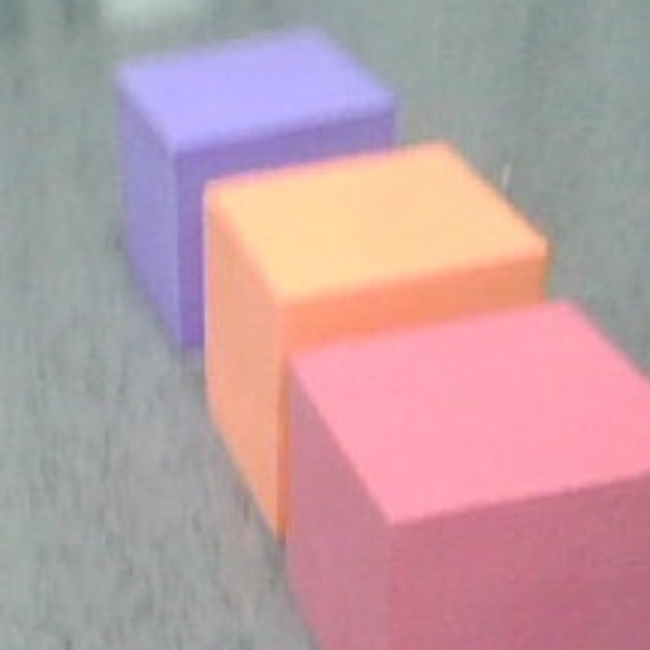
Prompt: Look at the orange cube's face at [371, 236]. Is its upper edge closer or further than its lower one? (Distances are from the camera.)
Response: further

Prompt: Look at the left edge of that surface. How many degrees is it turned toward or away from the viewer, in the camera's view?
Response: toward by 2 deg

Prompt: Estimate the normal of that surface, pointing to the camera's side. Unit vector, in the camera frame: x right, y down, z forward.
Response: [0.00, -0.87, -0.49]

